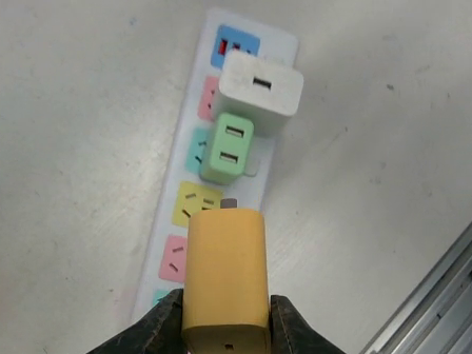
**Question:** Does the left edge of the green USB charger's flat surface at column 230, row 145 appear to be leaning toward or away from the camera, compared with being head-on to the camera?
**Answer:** toward

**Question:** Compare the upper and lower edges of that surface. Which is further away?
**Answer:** upper

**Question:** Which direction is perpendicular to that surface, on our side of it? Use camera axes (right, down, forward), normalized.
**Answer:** (0.24, -0.14, -0.96)

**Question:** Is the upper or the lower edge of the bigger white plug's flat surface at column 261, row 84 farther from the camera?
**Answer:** upper

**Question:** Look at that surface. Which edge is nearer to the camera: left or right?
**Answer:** left

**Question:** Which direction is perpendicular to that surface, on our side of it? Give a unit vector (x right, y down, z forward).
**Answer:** (0.18, -0.17, -0.97)

